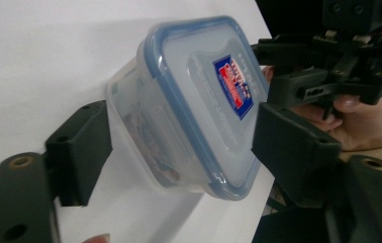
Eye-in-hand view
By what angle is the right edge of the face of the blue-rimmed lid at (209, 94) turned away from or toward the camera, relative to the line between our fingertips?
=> away by 43 degrees
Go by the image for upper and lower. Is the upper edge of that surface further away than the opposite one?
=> yes
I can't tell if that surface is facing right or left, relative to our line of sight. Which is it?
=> right
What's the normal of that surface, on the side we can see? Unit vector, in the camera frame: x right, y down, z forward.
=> (0.74, -0.28, -0.61)
